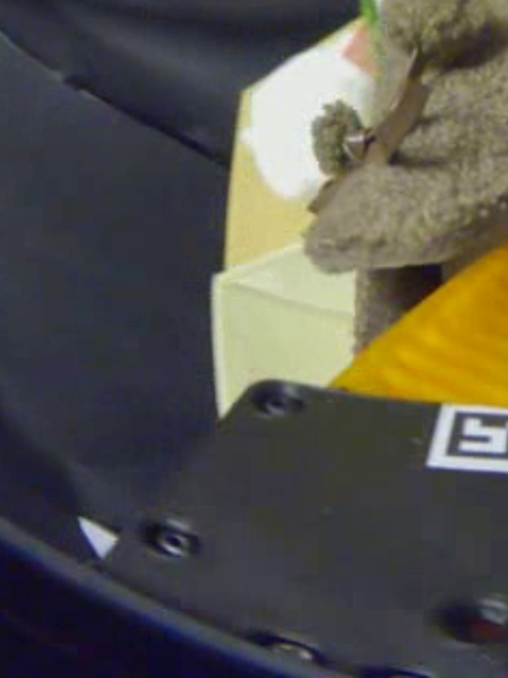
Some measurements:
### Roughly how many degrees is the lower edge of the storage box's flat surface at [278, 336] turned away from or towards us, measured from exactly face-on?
12 degrees towards us

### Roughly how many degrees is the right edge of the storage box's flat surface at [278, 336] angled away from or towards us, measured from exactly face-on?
35 degrees away from us

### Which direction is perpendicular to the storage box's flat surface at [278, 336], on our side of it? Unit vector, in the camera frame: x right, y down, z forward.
(0.54, -0.16, -0.83)

